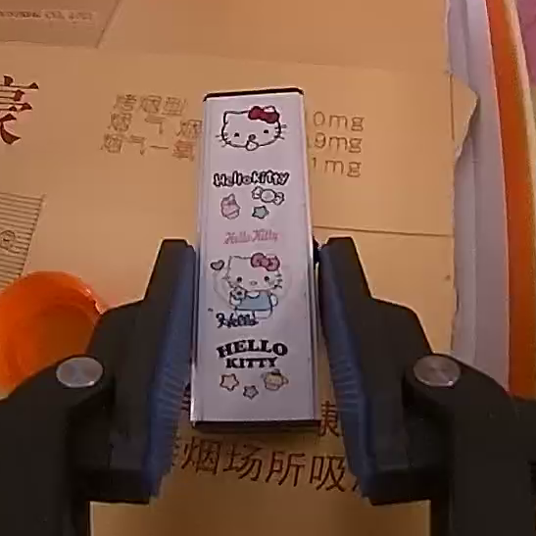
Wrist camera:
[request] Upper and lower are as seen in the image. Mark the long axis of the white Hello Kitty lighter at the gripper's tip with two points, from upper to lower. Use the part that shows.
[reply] [249, 89] and [259, 426]
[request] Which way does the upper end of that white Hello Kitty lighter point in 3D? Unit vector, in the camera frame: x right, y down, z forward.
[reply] [-0.04, -0.95, 0.32]
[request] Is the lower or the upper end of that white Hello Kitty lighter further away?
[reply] the upper end
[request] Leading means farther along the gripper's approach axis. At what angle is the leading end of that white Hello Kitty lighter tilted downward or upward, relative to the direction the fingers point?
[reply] 40 degrees upward
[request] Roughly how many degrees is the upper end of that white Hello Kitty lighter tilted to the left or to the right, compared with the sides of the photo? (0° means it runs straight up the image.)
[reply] 2 degrees to the left
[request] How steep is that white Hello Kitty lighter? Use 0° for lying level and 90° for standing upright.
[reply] 2 degrees
